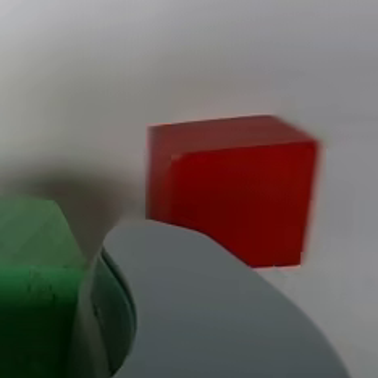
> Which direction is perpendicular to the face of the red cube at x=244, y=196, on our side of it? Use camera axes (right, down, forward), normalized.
x=0.24, y=0.27, z=-0.93
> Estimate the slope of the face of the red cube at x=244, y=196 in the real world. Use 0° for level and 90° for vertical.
2 degrees
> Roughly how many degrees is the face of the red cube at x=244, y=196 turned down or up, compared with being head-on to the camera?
down by 18 degrees
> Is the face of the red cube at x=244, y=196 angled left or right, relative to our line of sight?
right
